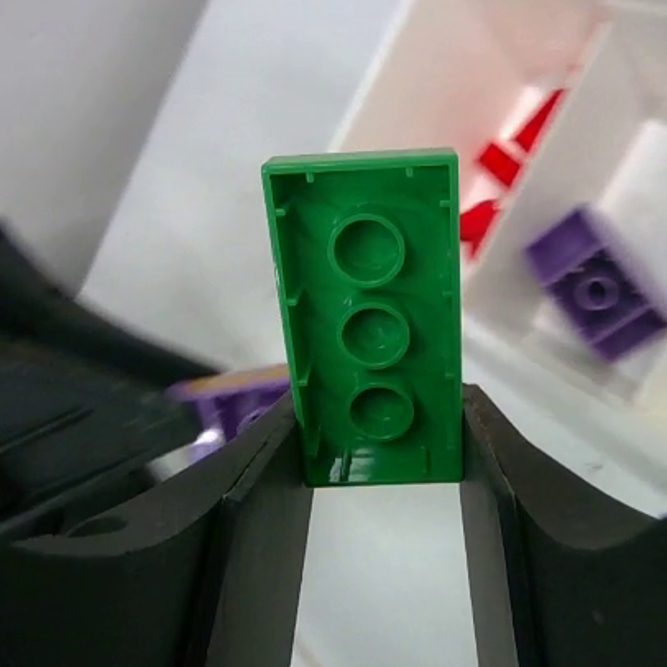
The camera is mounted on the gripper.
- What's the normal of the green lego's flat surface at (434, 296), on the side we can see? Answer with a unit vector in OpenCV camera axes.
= (-0.03, 0.37, -0.93)
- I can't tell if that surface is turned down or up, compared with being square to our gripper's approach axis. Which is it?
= Up
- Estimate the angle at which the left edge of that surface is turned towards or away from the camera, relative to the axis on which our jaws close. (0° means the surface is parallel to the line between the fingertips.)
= 5 deg towards the camera
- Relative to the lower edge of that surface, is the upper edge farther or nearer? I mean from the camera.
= Nearer
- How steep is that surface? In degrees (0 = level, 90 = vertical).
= 54 deg
